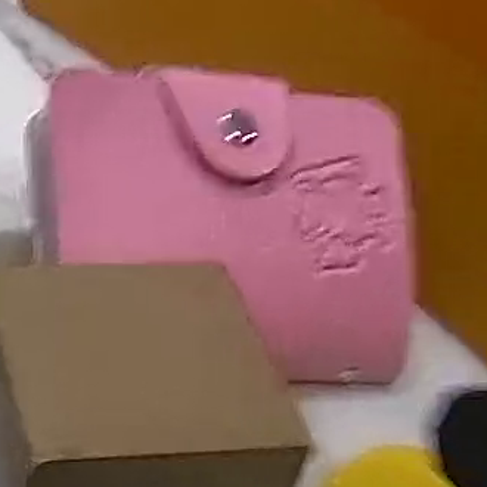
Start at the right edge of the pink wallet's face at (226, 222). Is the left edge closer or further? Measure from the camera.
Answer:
Closer.
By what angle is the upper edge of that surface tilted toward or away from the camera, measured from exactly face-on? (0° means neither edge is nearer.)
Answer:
15 degrees away.
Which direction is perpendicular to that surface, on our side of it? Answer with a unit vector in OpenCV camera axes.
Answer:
x=0.44, y=-0.21, z=-0.87
